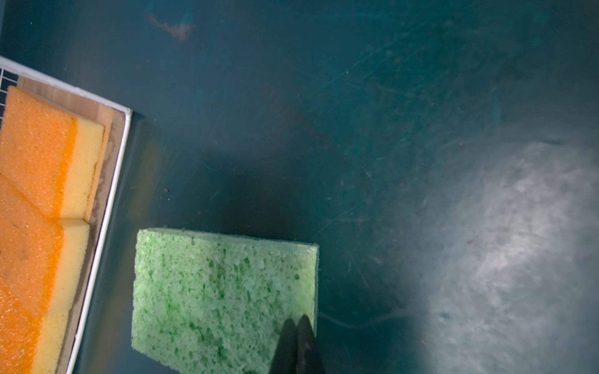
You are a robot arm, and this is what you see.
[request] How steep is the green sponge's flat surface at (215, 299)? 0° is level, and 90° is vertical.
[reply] 2°.
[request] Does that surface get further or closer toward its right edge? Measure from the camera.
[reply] Closer.
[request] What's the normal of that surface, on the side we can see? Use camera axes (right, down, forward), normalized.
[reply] (-0.32, -0.12, -0.94)
